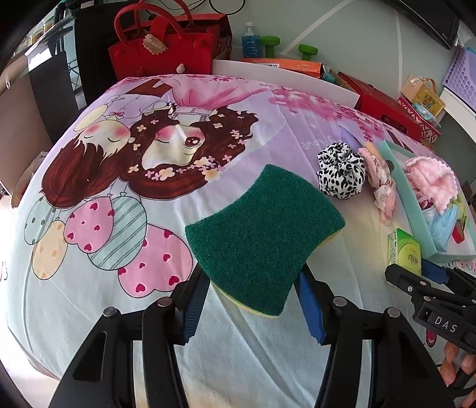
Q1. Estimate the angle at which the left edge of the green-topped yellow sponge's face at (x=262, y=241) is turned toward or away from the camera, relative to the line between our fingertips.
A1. toward by 4°

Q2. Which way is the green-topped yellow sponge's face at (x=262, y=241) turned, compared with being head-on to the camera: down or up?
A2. up

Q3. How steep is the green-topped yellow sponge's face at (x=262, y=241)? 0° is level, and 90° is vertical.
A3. 4°

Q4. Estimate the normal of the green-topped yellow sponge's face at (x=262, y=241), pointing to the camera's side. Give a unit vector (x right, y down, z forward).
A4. [0.03, -0.56, -0.83]

